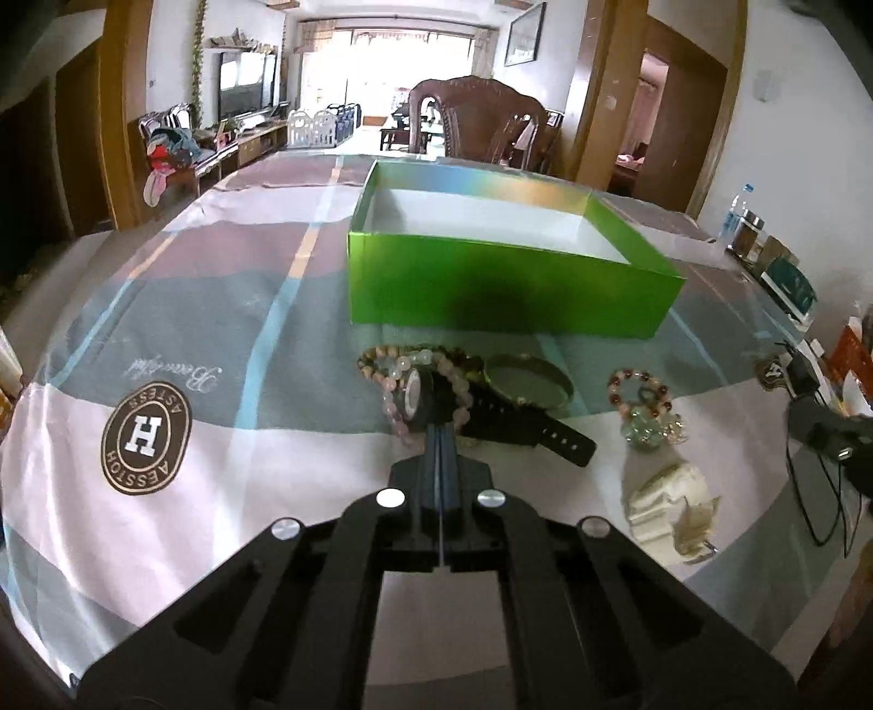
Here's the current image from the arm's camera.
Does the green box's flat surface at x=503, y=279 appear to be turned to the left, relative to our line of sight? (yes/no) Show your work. Normal (right, down, forward): [0.08, 0.74, -0.67]
Result: no
